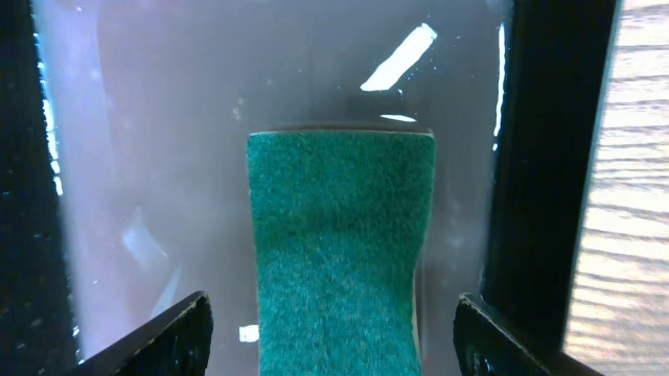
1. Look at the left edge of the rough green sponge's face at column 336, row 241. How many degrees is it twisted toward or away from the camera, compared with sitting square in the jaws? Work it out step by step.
Normal (right, down, forward): (-0.08, 0.16, -0.98)
Line between the fingertips: (1.00, 0.01, 0.00)
Result: 5° away
